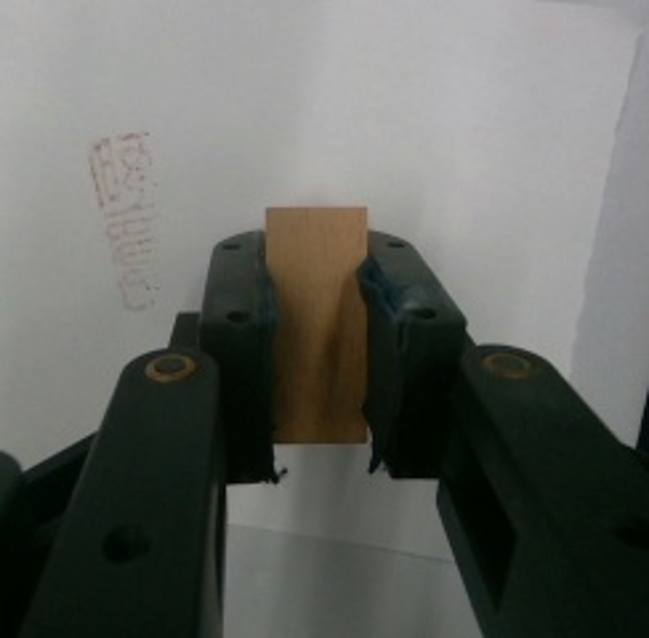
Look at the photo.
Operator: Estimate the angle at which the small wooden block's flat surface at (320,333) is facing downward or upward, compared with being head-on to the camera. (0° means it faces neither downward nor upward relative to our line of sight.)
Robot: 12° downward.
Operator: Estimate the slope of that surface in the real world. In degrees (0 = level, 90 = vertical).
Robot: 5°.
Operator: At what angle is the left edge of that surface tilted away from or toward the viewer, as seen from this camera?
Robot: 2° toward the viewer.
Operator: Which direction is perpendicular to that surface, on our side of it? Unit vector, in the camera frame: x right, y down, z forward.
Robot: [0.05, 0.18, -0.98]
